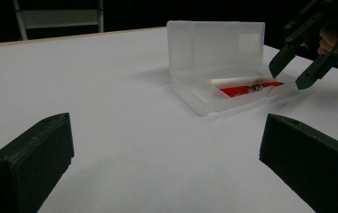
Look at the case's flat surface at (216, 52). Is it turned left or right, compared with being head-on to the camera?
right
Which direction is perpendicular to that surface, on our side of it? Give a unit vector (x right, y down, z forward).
x=0.58, y=0.26, z=-0.77
